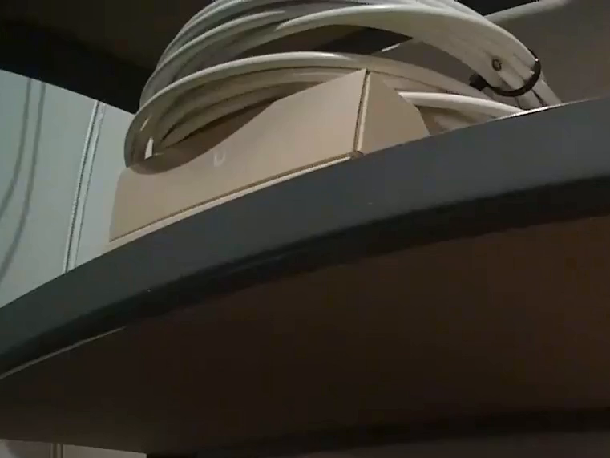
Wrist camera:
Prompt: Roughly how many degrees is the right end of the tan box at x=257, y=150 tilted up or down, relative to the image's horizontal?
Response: 23 degrees up

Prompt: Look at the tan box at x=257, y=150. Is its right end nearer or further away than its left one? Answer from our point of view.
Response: Nearer

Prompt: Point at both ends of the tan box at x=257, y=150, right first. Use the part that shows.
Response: x=416, y=91 and x=102, y=224

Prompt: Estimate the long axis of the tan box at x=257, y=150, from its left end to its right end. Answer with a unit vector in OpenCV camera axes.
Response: x=0.73, y=-0.24, z=-0.64

